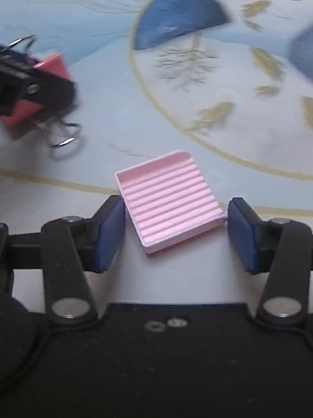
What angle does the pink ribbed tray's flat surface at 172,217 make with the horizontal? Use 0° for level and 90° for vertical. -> 29°.
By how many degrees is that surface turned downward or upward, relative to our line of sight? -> Downward by 5°.
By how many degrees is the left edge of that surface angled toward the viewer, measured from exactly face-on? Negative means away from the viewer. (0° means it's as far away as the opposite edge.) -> 2
